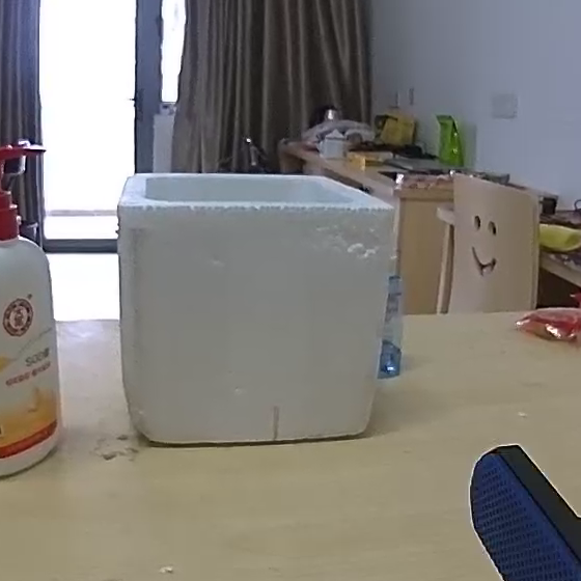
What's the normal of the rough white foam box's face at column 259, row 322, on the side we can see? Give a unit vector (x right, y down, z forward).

(0.22, 0.29, -0.93)

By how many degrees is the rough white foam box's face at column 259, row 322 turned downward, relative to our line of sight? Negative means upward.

20

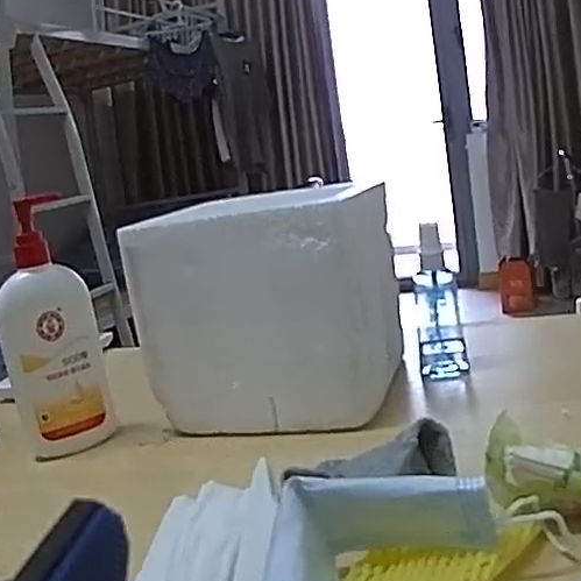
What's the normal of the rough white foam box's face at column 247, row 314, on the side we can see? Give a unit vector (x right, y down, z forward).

(-0.28, 0.24, -0.93)

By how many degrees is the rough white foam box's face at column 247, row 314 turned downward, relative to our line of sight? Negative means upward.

17

